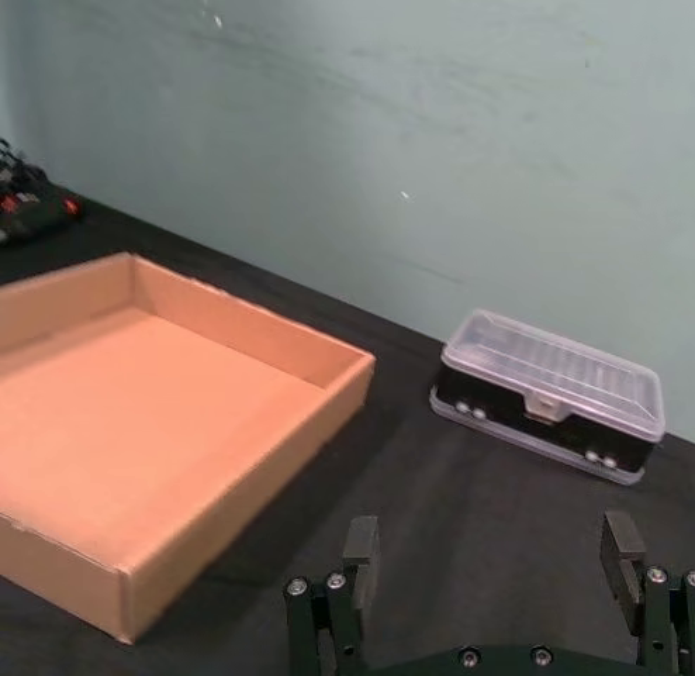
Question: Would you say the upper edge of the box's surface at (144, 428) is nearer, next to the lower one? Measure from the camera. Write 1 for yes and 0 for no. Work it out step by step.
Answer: Normal (right, down, forward): (0.17, -0.86, -0.48)
Result: 0

